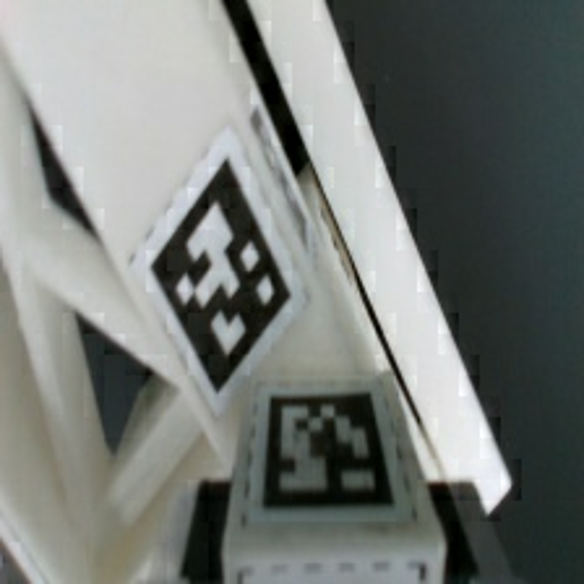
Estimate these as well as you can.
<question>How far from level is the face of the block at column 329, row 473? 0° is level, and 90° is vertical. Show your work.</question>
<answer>Normal (right, down, forward): (0.01, -0.93, -0.37)
Up: (0.01, 0.34, -0.94)
Result: 88°.</answer>
